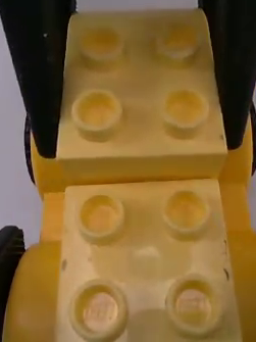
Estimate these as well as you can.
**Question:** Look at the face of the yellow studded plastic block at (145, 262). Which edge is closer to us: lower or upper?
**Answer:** the lower edge

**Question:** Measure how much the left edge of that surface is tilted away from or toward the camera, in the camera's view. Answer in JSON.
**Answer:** {"direction": "away", "degrees": 2}

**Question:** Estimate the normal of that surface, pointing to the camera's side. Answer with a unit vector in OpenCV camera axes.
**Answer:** (-0.07, -0.39, -0.92)

